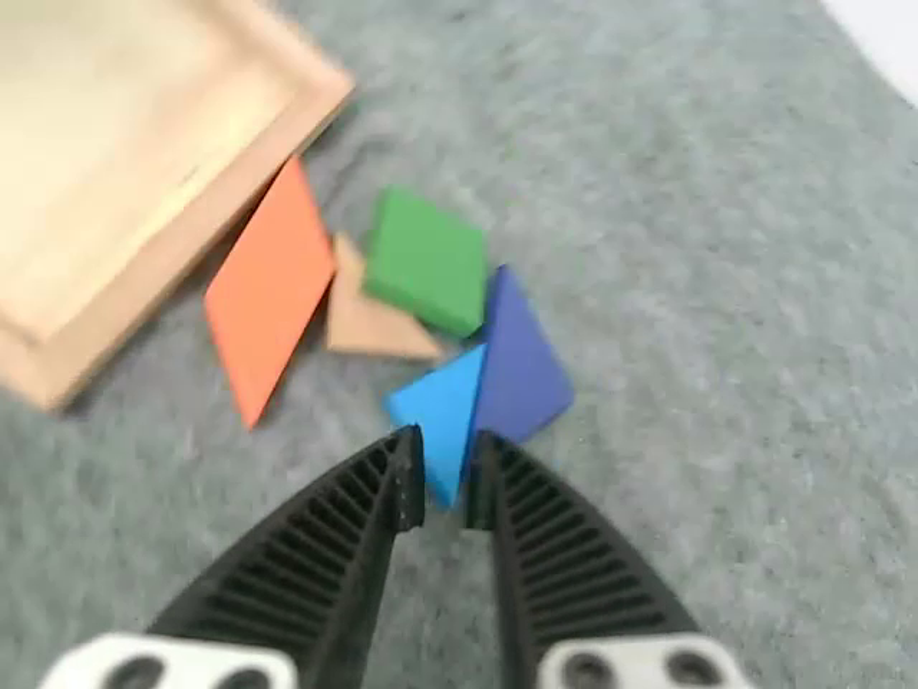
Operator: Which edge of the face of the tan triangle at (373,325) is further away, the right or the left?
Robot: Right.
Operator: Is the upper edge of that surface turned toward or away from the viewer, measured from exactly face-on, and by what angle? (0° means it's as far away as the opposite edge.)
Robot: Away by 15 degrees.
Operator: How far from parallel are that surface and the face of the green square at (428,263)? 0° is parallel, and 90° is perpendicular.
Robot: 14 degrees.
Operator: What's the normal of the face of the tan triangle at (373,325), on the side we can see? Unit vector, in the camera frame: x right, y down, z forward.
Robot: (0.34, -0.22, -0.92)
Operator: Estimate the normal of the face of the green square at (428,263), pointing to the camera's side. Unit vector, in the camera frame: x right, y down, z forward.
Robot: (0.49, -0.37, -0.79)
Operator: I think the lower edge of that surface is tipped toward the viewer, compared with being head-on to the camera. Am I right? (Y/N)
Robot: Y
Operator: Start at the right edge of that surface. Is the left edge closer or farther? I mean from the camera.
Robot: Closer.
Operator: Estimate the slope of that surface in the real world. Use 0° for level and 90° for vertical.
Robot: 7 degrees.
